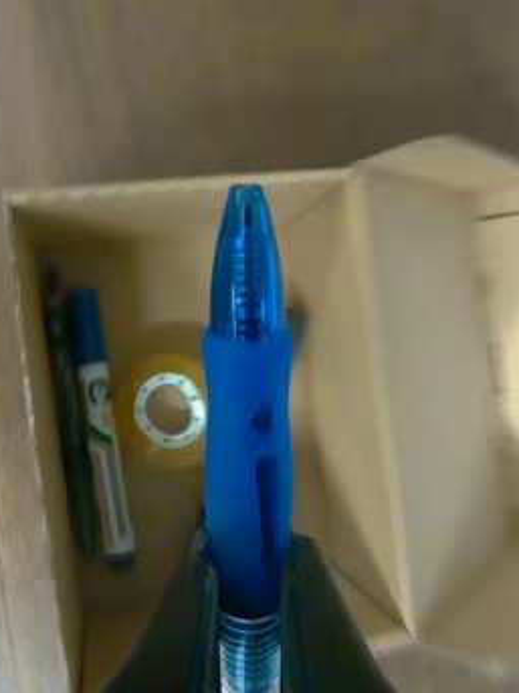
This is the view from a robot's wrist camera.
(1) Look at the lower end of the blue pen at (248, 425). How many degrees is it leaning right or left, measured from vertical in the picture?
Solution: 0°
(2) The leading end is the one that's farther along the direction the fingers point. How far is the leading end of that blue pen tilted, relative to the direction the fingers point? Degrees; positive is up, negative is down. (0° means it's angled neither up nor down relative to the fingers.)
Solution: 75
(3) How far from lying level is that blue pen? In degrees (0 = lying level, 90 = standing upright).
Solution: 11°
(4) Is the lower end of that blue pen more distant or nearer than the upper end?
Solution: More distant
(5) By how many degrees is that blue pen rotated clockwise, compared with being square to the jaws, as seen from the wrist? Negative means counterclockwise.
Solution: 0
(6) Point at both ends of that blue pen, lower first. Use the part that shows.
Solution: (248, 690) and (249, 186)
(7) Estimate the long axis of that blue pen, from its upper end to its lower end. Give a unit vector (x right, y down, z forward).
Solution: x=0.00, y=0.98, z=0.19
